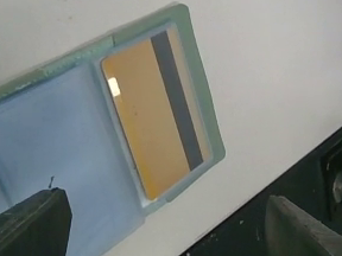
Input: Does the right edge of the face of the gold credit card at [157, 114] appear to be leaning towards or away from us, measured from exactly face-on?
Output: away from us
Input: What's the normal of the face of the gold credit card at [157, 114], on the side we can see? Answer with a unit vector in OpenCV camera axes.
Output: (0.70, 0.09, -0.70)
